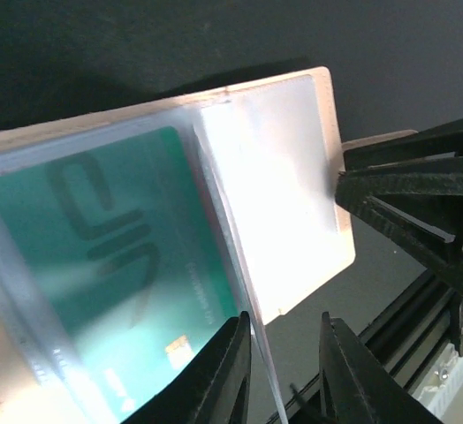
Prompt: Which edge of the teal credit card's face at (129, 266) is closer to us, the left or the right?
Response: Left

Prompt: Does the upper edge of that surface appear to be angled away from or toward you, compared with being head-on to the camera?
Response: Toward

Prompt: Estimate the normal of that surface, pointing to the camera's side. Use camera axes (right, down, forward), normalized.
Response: x=0.57, y=0.10, z=-0.82

